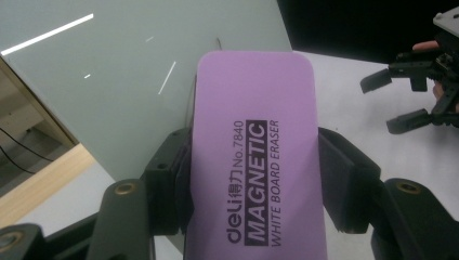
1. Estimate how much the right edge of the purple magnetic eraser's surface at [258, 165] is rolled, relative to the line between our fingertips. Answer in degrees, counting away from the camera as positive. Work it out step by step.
Normal (right, down, forward): x=0.06, y=-0.21, z=-0.98
Line between the fingertips: x=1.00, y=0.01, z=0.00
Result: 4
